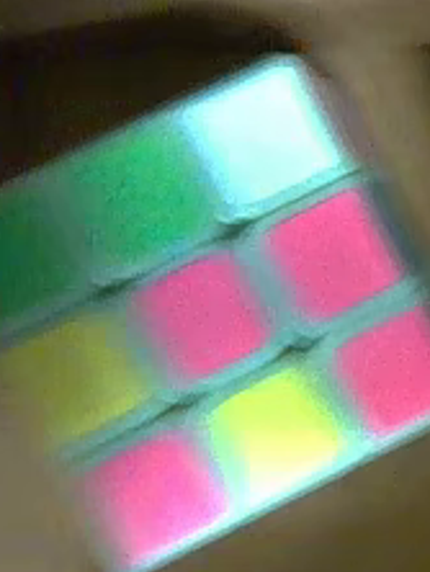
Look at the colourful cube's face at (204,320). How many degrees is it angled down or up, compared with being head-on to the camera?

6 deg down

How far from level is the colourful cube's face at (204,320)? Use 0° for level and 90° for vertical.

2 deg

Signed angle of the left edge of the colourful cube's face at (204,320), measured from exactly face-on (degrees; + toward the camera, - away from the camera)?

-16

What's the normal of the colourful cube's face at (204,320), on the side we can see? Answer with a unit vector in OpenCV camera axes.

(-0.27, 0.06, -0.96)

